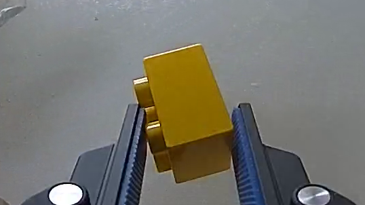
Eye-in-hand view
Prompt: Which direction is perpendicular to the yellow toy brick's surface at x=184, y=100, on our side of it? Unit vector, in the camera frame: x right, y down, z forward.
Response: (-0.13, -0.38, -0.91)

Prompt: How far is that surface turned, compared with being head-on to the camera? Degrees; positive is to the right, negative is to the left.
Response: -8

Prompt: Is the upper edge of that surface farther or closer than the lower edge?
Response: farther

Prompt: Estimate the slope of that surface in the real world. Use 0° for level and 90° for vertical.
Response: 4 deg

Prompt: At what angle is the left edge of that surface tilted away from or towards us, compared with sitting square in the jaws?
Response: away by 7 deg

